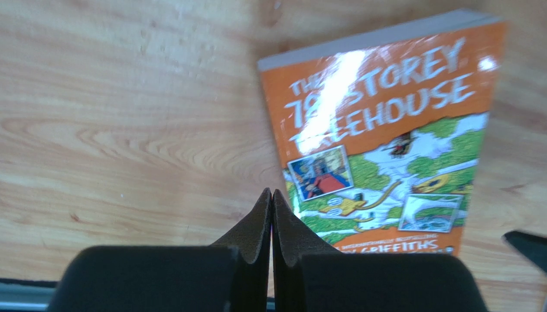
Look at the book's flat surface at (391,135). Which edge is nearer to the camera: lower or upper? The upper edge
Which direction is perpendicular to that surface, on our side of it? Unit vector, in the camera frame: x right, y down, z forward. (-0.02, 0.53, -0.85)
